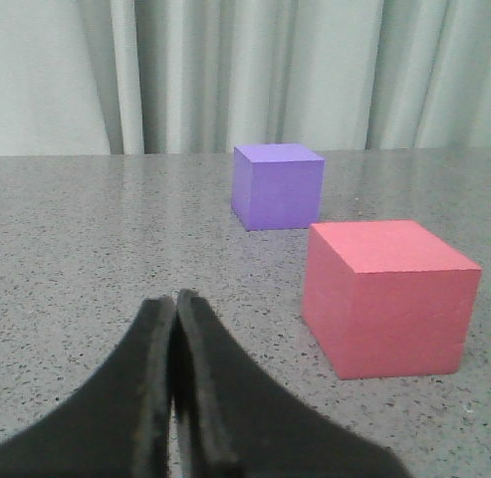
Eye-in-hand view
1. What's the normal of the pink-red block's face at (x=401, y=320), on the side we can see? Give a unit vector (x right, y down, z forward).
(0.19, 0.40, -0.90)
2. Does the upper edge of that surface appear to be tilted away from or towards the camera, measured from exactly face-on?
Towards.
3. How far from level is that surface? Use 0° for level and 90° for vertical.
90 degrees.
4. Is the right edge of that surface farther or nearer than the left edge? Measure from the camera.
Farther.
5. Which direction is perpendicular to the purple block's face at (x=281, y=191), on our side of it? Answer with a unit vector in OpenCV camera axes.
(0.24, 0.41, -0.88)
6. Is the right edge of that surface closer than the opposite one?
No.
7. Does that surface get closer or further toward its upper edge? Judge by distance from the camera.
Closer.
